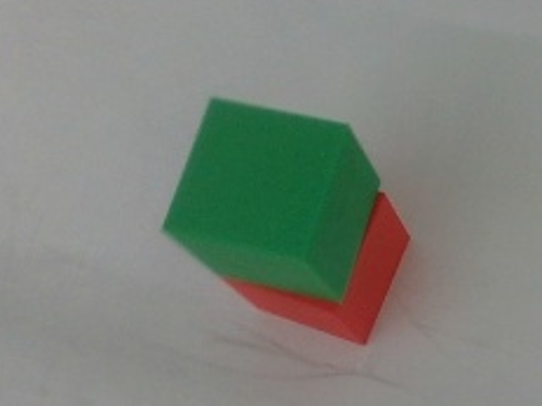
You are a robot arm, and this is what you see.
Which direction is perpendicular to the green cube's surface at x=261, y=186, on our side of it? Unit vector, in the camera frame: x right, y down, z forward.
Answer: (-0.30, -0.31, -0.90)
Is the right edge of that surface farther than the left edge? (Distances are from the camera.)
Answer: No.
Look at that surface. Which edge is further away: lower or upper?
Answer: The upper edge.
